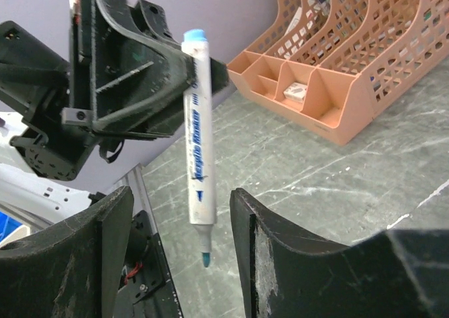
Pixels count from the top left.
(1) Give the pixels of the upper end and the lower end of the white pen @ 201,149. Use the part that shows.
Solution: 199,29 and 203,266
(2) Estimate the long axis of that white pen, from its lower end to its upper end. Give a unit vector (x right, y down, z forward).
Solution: (-0.02, -1.00, 0.05)
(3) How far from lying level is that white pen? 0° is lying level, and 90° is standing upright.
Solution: 37°
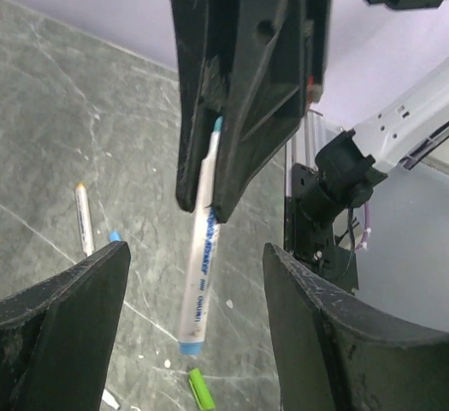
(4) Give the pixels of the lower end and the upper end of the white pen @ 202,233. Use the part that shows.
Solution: 191,354 and 213,117
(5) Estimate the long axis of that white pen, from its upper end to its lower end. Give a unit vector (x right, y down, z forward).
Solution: (-0.09, 1.00, 0.01)
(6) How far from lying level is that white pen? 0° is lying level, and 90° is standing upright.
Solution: 38°
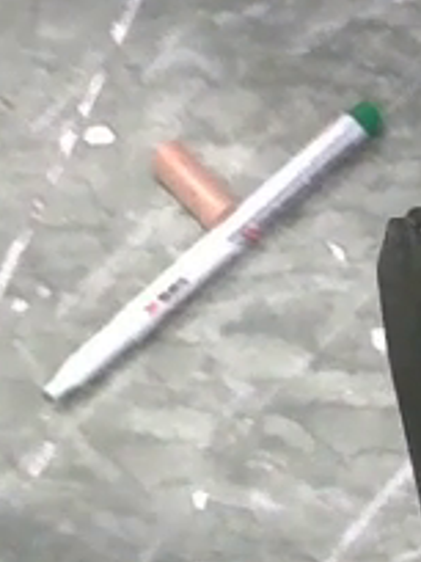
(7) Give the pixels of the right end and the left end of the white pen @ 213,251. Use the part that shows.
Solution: 375,106 and 49,399
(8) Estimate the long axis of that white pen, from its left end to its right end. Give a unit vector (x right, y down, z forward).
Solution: (0.75, -0.66, 0.02)
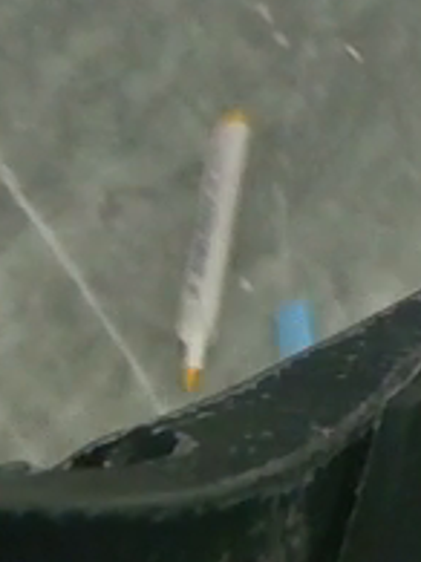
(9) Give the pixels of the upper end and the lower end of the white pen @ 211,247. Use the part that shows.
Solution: 235,110 and 186,390
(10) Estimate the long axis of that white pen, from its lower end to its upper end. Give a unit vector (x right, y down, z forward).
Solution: (0.11, -0.85, 0.52)
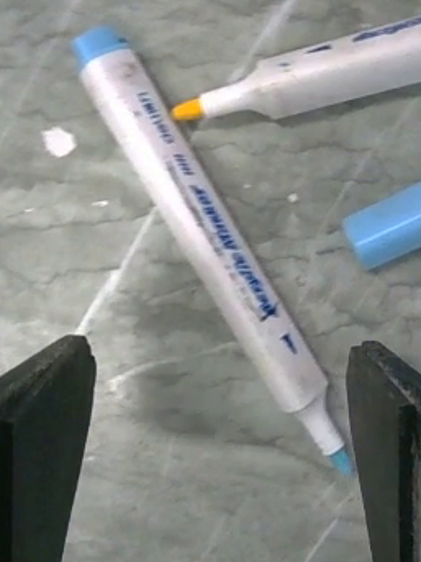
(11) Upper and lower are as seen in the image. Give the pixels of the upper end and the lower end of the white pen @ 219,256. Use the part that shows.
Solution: 86,32 and 349,474
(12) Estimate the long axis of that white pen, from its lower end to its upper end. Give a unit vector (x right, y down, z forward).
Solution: (-0.51, -0.85, -0.09)
